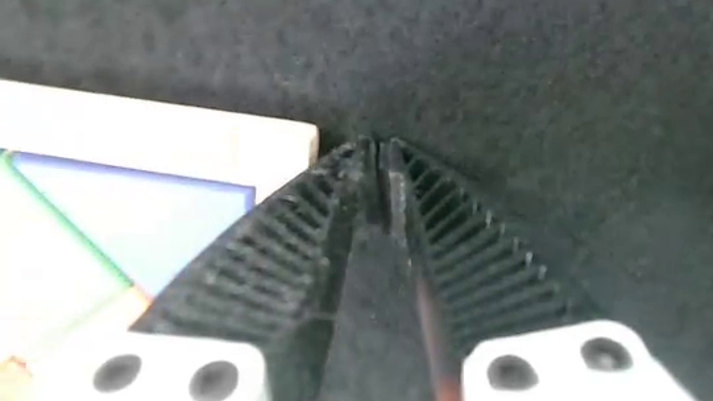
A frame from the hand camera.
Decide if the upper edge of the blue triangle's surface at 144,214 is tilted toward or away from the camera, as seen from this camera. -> toward the camera
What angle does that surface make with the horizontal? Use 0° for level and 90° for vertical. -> 2 deg
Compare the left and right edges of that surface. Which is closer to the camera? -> the right edge
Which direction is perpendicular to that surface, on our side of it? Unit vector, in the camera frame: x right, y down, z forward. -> [-0.15, 0.44, -0.88]
